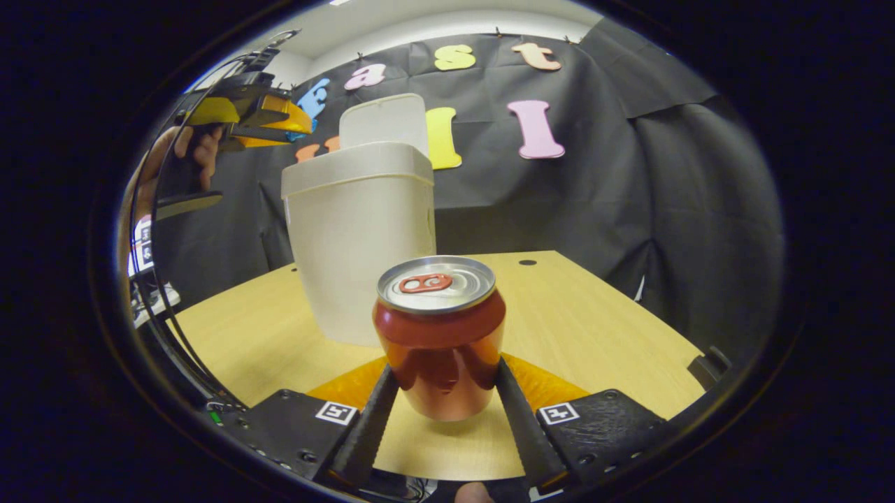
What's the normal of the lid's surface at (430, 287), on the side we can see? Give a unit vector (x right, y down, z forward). (-0.07, -0.88, -0.47)
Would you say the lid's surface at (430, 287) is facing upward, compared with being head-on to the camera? Yes.
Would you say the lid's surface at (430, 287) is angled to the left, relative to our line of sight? Yes.
